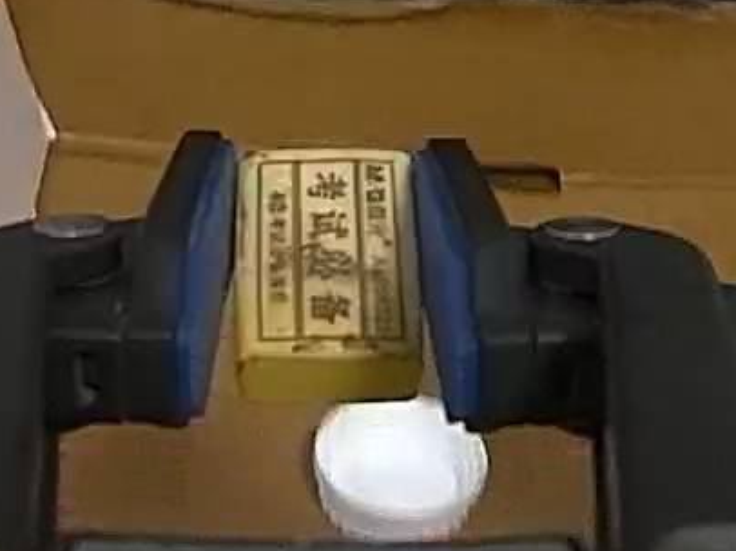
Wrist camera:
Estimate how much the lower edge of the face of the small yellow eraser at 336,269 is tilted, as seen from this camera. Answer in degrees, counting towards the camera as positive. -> 23
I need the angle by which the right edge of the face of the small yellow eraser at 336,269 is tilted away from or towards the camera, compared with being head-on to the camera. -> 7° towards.
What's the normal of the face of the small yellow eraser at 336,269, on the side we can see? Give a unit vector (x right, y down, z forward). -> x=-0.09, y=-0.39, z=-0.92
